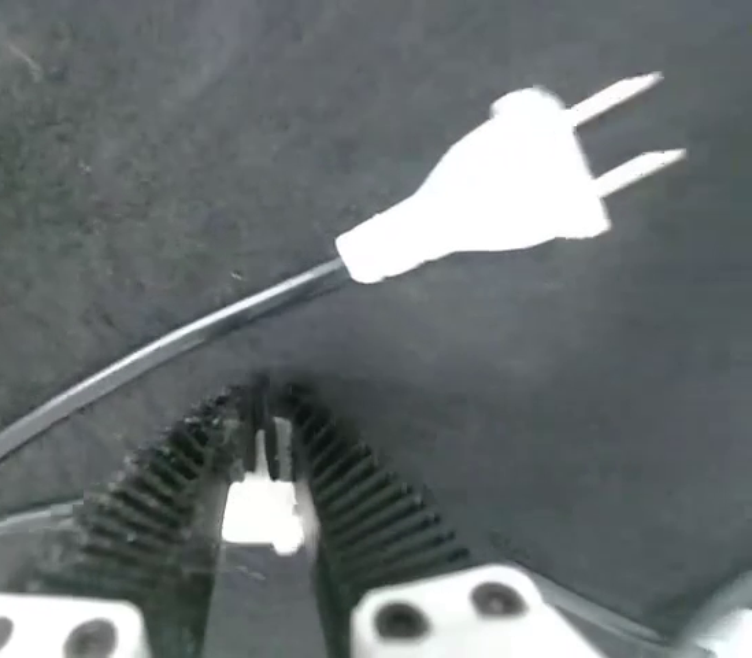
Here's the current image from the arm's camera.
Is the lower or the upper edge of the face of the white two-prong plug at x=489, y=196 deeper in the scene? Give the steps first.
Normal (right, down, forward): (0.04, 0.38, -0.92)
Result: lower

